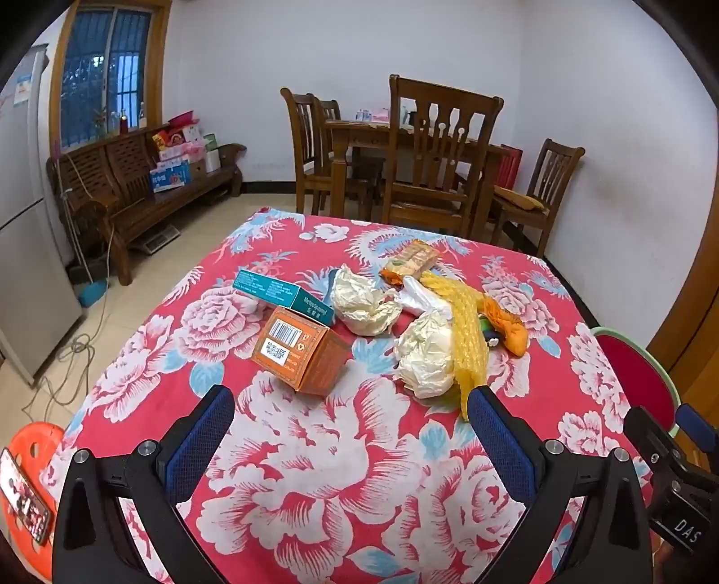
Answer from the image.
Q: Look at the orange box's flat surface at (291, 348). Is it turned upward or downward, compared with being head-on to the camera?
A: upward
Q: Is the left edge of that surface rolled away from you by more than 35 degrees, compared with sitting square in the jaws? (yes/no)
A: no
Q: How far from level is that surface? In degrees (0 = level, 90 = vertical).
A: 30 degrees
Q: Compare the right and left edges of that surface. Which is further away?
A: the left edge
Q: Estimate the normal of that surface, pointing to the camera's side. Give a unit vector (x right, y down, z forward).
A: x=-0.22, y=-0.50, z=-0.83
